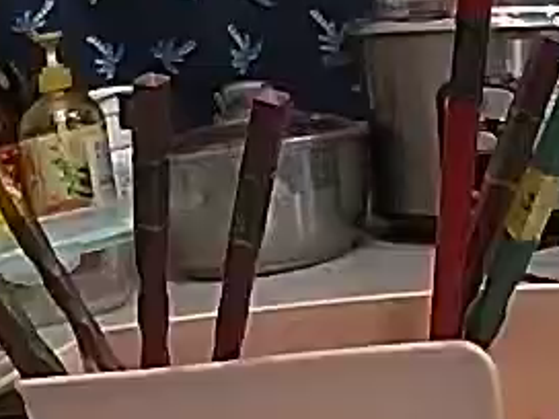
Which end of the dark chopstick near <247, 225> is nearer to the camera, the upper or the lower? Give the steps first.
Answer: Ends: lower <224, 363>; upper <273, 89>
Axis, upper to lower (right, down, forward): (-0.15, 0.85, 0.51)
Result: upper
